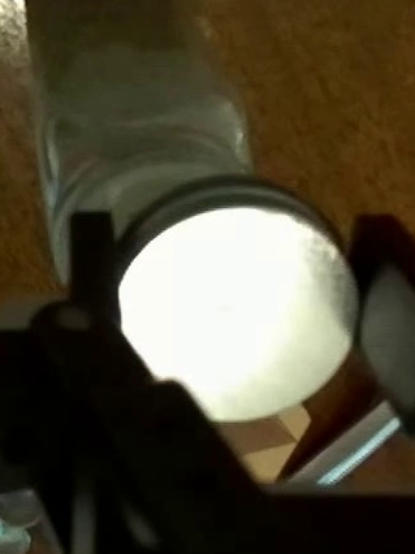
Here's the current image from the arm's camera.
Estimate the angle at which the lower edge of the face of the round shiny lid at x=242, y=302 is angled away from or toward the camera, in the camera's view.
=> away by 24°
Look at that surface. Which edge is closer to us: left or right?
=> left
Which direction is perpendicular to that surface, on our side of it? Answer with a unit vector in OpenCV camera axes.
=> x=0.19, y=0.37, z=-0.91
